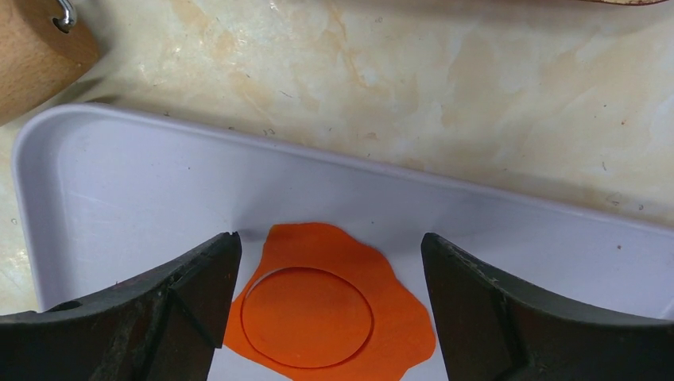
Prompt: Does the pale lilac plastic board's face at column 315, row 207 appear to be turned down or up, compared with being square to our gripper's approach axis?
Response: up

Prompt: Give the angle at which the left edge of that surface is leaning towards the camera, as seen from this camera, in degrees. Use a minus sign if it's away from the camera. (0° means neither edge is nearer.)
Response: -5

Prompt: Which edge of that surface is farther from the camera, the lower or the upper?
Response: lower

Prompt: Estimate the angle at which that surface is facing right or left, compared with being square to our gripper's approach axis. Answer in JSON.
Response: {"direction": "left", "degrees": 2}

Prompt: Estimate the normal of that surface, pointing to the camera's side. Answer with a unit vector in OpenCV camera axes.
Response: [-0.02, 0.43, -0.90]

